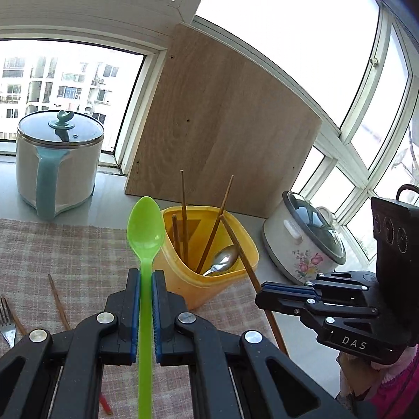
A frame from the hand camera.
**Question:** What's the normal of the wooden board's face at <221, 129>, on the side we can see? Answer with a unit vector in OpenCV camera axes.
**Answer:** x=0.43, y=0.56, z=-0.71

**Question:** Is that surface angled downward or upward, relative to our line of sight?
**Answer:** downward

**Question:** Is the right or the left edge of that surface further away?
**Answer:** the right edge

